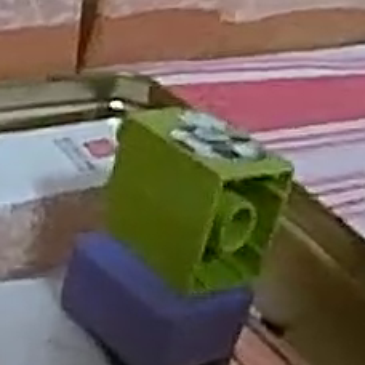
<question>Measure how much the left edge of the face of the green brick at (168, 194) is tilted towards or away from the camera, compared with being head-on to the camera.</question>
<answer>away by 43°</answer>
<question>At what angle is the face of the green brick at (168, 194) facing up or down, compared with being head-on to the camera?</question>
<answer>down by 6°</answer>
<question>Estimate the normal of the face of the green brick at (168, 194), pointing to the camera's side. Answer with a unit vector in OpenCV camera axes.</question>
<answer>[-0.68, 0.07, -0.73]</answer>
